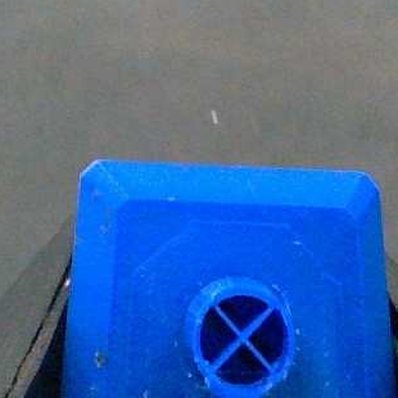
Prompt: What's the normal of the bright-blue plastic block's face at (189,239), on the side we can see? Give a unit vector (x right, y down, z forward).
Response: [0.07, -0.06, -1.00]

